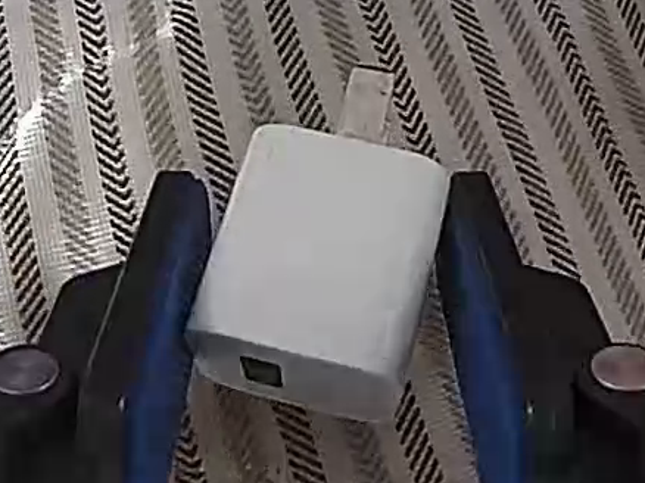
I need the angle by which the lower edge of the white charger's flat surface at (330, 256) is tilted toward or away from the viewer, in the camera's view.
toward the viewer by 17 deg

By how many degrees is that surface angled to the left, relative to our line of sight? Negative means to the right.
-2

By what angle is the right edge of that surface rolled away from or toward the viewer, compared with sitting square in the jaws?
0 deg

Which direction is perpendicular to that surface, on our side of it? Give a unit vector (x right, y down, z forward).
(0.03, -0.30, -0.95)

